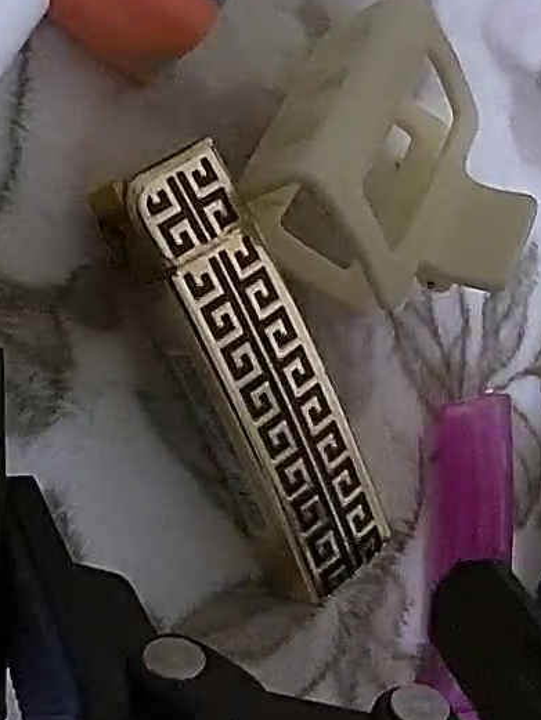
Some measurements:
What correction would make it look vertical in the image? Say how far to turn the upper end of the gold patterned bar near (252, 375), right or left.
Turn it 23° right.
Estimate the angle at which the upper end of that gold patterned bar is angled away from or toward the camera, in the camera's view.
15° toward.
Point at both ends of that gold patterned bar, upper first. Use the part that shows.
(153, 161) and (334, 595)
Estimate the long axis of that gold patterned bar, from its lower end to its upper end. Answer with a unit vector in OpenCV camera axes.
x=-0.40, y=-0.89, z=-0.24
